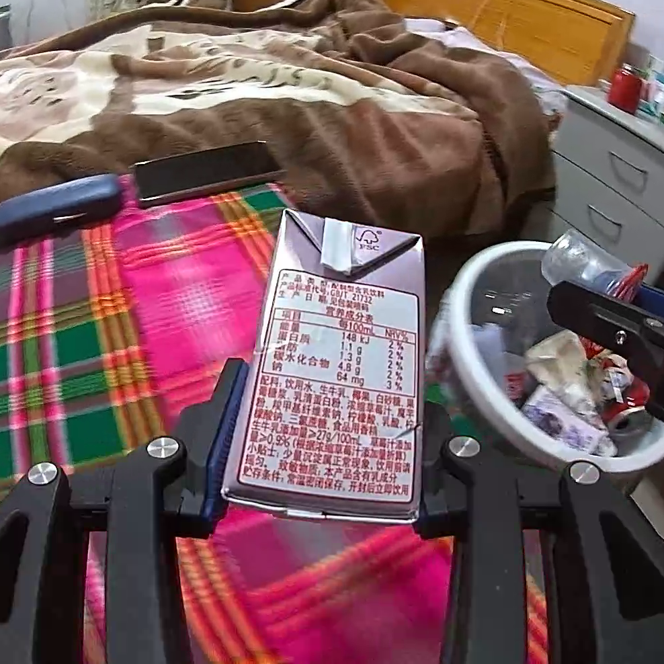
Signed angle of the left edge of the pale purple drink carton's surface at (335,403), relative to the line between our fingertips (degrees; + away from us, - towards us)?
1
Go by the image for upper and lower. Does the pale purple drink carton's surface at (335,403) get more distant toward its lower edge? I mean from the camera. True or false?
false
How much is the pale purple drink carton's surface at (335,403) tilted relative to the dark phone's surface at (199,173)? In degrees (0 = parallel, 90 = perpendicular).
12°
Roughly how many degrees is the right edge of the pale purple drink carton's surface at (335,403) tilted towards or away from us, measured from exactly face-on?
away from us by 3°
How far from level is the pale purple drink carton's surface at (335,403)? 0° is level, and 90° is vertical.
14°
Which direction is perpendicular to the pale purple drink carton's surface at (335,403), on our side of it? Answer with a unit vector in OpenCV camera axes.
[0.04, -0.43, -0.90]
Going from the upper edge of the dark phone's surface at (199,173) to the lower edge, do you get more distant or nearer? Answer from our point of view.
nearer
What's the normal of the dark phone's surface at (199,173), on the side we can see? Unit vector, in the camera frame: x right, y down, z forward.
[0.14, -0.58, -0.80]
